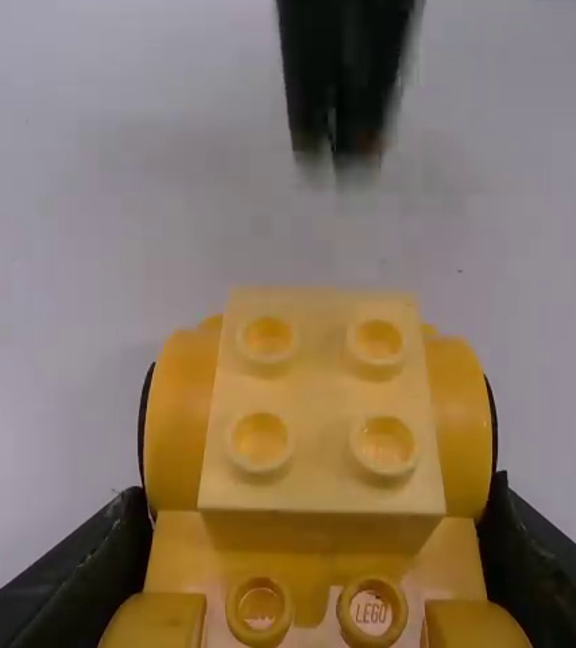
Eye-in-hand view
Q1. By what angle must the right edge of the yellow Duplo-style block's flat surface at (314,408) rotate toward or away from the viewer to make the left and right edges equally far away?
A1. Turn it 5° toward the viewer

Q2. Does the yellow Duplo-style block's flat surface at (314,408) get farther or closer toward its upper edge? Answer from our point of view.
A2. Farther

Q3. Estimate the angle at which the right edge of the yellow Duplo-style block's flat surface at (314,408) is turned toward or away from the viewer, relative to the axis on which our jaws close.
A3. 4° away from the viewer

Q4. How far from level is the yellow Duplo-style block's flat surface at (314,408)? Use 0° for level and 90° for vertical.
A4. 4°

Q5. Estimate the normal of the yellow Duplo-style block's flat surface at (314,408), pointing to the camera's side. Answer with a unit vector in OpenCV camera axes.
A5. [0.04, -0.55, -0.83]

